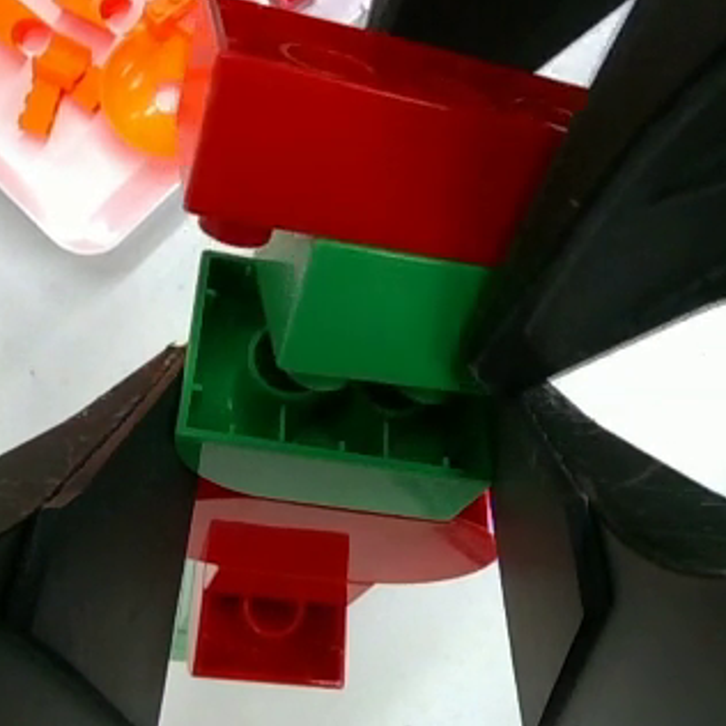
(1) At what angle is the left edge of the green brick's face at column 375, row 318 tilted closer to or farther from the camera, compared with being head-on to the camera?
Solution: 7 degrees closer.
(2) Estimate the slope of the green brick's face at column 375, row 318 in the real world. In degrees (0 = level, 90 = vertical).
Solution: 29 degrees.
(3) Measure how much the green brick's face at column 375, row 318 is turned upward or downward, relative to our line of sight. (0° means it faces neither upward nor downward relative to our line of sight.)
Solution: 35 degrees down.
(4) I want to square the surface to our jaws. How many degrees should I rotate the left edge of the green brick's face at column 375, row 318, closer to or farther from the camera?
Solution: Turn it 6 degrees farther from the camera.
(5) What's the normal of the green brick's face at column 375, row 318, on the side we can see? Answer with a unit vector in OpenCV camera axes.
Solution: (0.09, 0.61, -0.79)
